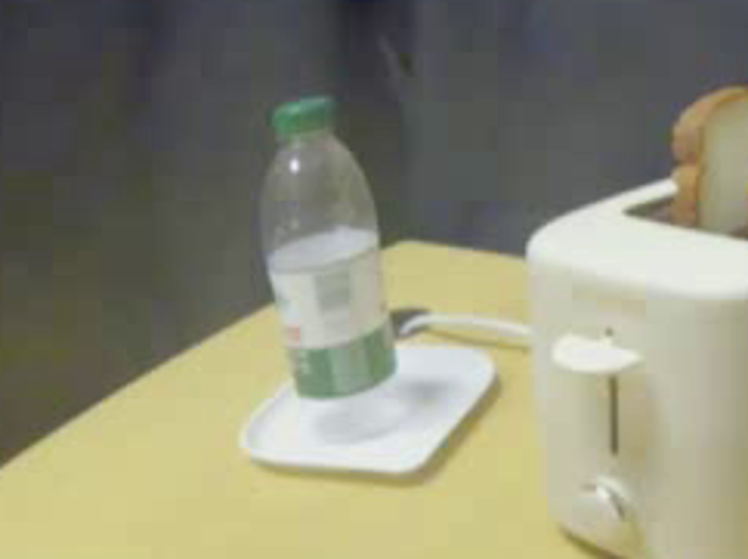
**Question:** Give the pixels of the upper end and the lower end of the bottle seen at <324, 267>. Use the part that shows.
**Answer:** <299, 99> and <363, 438>

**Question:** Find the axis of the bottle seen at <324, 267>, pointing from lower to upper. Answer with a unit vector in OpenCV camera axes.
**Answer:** (-0.20, -0.95, -0.24)

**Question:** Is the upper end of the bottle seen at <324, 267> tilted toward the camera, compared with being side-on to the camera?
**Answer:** yep

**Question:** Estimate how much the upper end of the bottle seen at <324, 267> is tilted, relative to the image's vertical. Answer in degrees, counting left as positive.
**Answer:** 11

